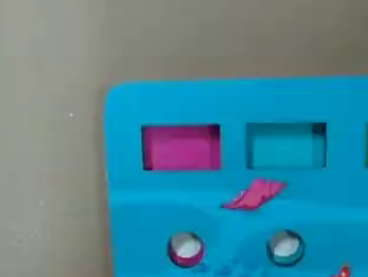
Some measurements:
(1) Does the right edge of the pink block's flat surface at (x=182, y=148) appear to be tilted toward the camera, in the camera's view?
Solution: yep
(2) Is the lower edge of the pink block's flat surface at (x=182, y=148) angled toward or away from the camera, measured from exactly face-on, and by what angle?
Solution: 0 degrees
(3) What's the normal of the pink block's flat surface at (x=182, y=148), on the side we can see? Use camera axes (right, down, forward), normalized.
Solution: (-0.14, -0.02, -0.99)
